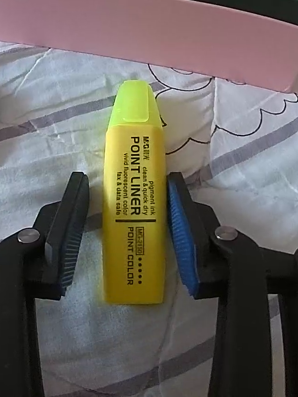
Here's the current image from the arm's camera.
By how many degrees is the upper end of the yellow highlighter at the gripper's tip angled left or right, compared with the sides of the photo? 0 deg.
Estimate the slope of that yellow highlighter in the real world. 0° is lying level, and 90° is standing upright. 6 deg.
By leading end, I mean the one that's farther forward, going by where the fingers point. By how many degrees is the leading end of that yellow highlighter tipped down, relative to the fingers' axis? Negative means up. -40
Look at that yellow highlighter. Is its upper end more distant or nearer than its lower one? More distant.
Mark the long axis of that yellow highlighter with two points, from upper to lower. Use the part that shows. (135, 80) and (133, 304)
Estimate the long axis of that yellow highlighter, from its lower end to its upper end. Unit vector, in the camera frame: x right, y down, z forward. (-0.02, -0.95, 0.30)
